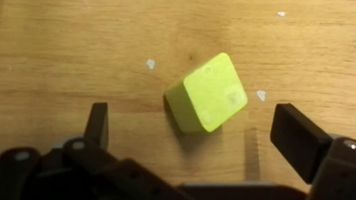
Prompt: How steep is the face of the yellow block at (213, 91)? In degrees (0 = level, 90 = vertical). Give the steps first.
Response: Normal (right, down, forward): [0.34, -0.10, -0.94]
Up: [0.29, -0.16, -0.94]
Result: 5 degrees

